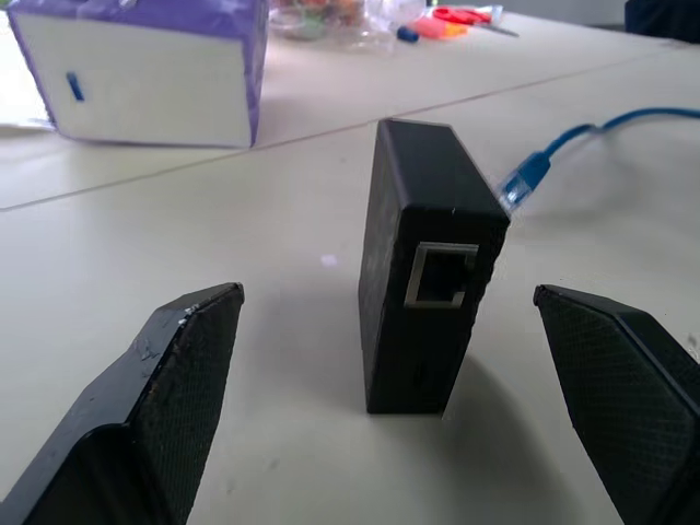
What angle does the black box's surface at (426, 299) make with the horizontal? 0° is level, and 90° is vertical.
86°

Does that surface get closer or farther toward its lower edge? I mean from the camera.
Farther

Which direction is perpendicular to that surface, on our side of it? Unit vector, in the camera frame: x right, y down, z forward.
x=-0.03, y=0.56, z=-0.83

